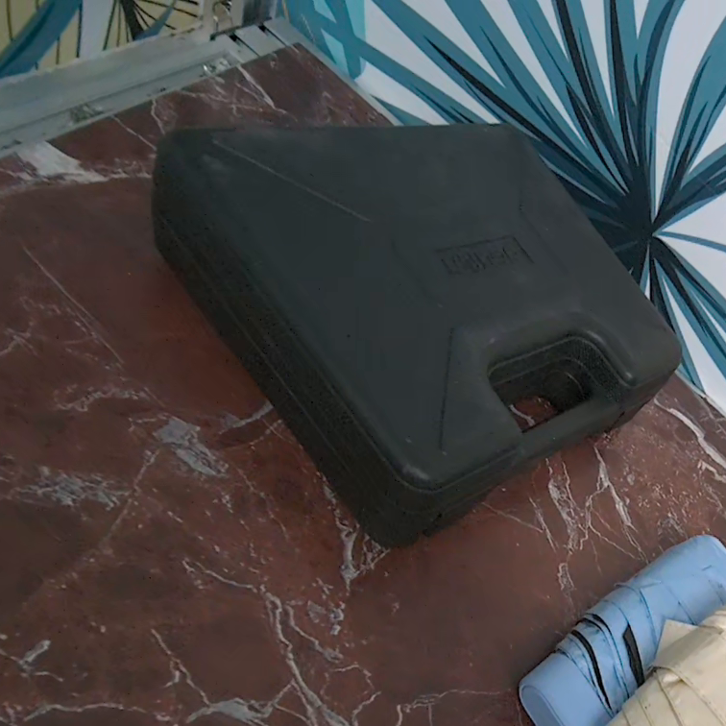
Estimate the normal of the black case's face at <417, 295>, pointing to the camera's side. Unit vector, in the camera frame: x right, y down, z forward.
[0.27, -0.63, -0.73]
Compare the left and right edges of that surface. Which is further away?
the right edge
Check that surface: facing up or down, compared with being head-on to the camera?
up
